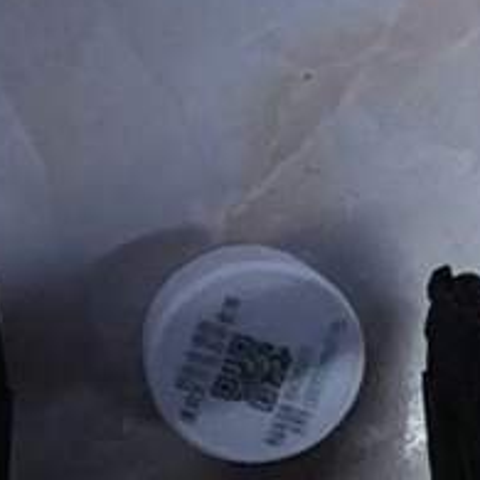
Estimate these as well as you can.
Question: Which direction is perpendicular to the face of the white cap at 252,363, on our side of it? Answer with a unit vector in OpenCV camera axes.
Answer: [0.15, 0.14, -0.98]

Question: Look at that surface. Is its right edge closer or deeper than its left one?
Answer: Deeper

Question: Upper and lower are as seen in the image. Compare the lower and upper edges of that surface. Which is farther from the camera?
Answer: Lower

